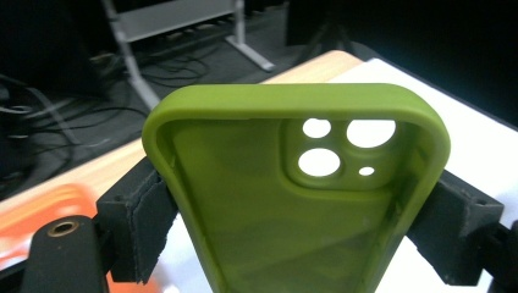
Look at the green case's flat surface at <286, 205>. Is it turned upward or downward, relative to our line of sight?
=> down
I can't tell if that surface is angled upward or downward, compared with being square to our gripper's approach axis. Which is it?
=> down
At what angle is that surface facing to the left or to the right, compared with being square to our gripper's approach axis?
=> left by 4 degrees
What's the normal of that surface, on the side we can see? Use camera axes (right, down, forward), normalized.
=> x=-0.07, y=0.51, z=-0.86
